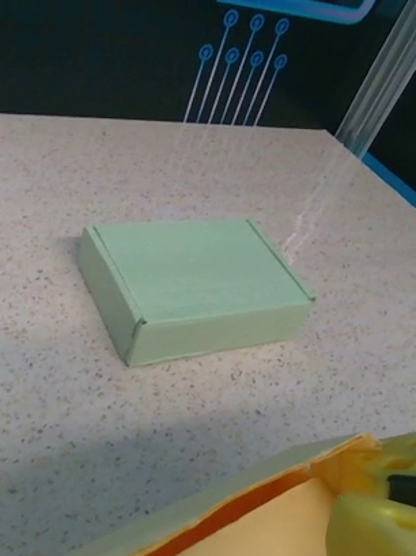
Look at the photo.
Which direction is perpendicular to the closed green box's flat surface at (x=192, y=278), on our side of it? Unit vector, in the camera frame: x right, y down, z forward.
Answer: [0.33, -0.73, -0.60]
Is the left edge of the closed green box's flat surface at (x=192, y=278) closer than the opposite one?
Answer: Yep
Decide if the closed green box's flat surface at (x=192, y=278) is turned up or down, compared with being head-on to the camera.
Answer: Up
